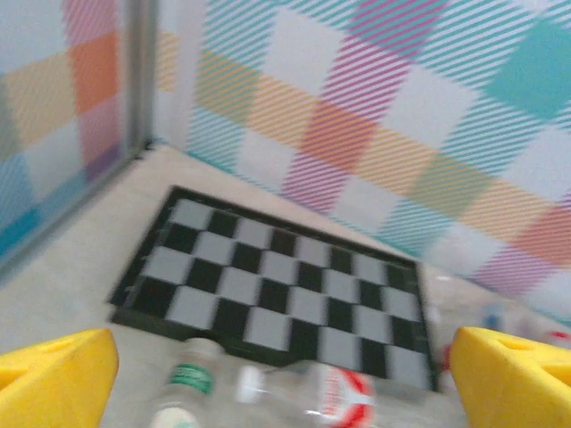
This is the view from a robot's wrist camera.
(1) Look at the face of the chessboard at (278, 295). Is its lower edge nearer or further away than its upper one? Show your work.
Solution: Normal (right, down, forward): [0.30, -0.67, -0.68]
Result: nearer
